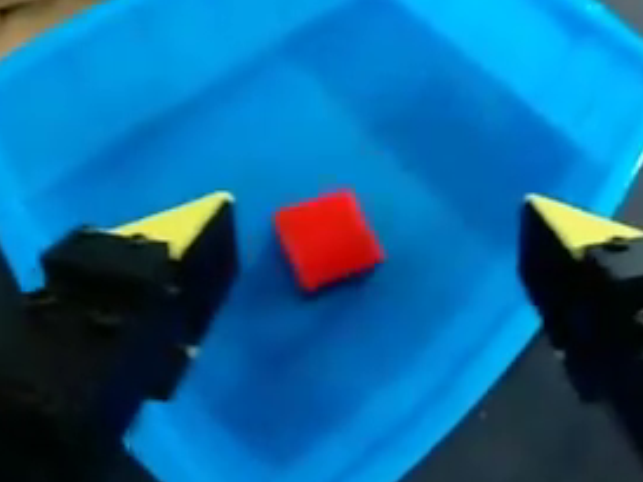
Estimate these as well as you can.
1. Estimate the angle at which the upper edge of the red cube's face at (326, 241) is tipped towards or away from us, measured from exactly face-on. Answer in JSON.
{"direction": "away", "degrees": 16}
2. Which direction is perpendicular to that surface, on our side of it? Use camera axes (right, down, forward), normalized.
[0.05, -0.28, -0.96]
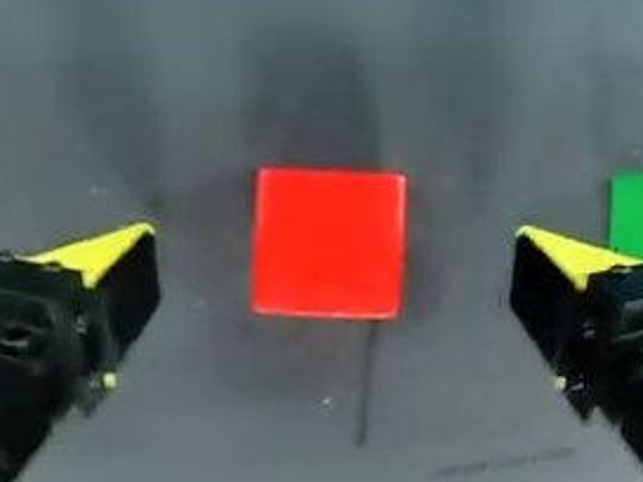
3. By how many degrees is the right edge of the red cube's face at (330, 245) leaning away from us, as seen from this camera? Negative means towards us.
2
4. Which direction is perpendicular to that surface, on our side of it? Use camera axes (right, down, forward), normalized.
[0.02, 0.18, -0.98]
